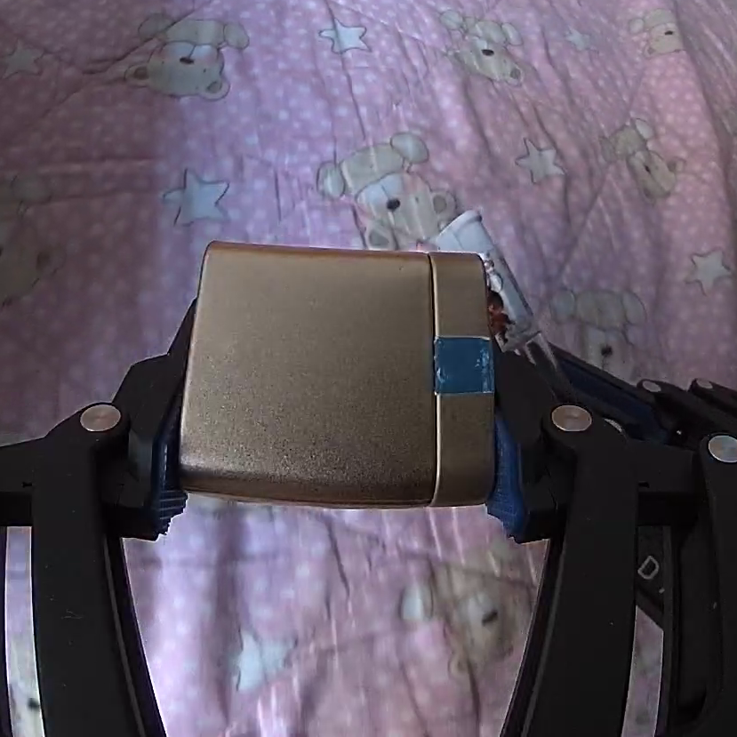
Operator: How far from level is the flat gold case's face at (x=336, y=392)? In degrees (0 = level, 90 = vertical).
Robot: 10 degrees
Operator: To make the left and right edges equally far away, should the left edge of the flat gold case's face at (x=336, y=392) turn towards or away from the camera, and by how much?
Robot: turn it 2 degrees away from the camera
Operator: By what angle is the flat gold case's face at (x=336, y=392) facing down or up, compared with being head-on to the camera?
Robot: 9 degrees up
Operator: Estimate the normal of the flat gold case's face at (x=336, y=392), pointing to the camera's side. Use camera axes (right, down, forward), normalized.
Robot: (0.10, -0.20, -0.98)
